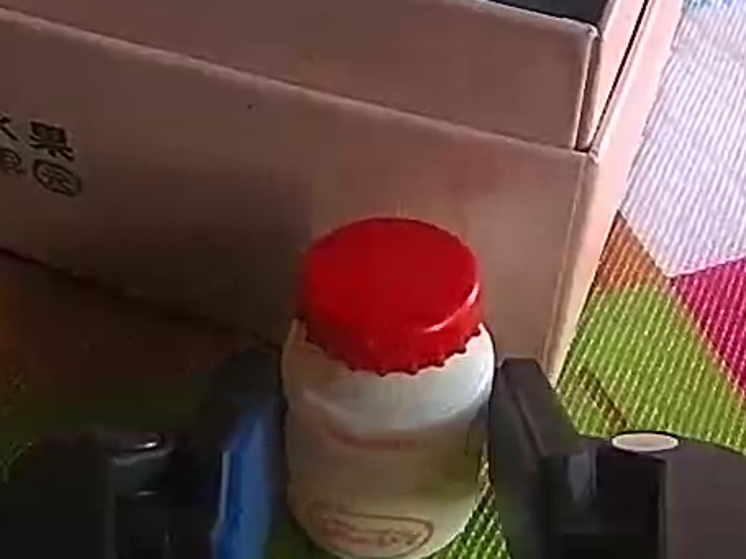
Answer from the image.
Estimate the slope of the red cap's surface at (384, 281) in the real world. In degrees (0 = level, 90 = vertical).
5 deg
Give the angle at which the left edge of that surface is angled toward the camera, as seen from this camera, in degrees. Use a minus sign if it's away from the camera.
-1
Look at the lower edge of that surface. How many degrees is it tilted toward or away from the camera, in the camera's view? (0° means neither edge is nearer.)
41 deg toward
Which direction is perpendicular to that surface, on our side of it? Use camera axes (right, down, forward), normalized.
[-0.01, -0.66, -0.75]
